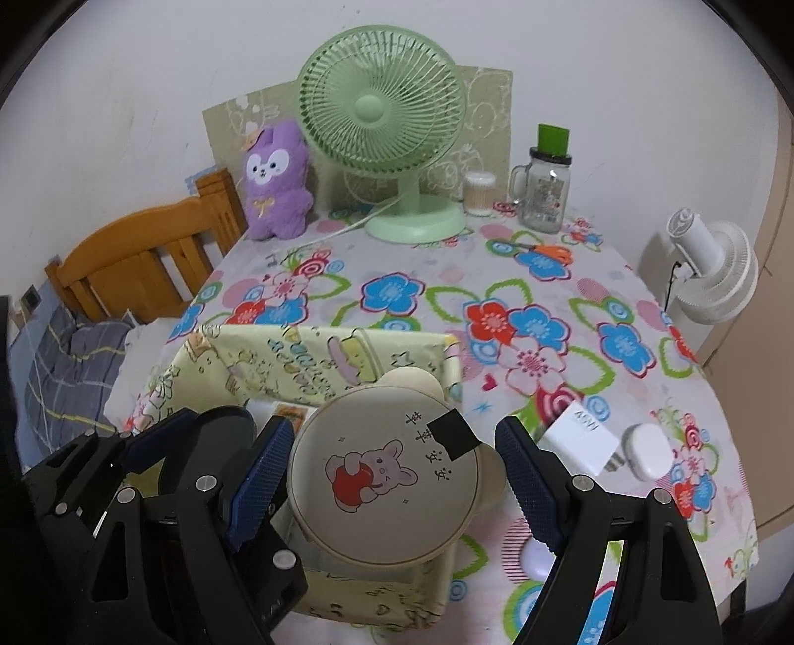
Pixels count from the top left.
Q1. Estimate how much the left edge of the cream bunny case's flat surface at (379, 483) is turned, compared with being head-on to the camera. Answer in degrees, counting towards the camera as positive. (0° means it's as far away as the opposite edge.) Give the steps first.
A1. Normal (right, down, forward): [-0.07, -0.63, -0.77]
Result: -7

